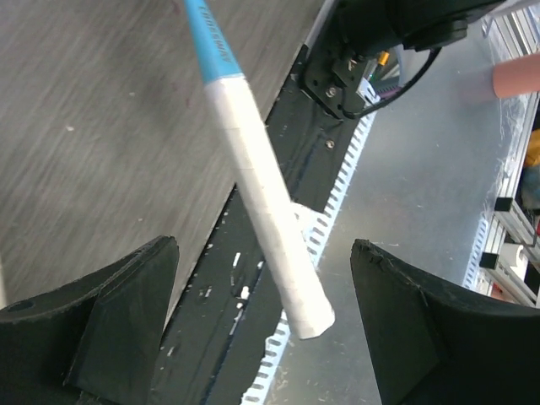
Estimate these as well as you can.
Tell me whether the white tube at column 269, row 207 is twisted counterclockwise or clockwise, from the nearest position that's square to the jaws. Counterclockwise.
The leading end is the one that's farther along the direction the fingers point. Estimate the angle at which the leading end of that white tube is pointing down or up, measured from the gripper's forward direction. Up by 52°.
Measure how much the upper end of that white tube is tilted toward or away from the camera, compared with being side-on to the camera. Toward the camera by 15°.
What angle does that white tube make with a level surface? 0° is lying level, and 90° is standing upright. 3°.
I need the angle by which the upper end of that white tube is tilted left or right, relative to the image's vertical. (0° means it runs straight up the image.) Left by 19°.
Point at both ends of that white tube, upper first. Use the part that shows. column 223, row 77 and column 315, row 337
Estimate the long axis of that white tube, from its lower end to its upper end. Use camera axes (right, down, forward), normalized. x=-0.33, y=-0.92, z=-0.20
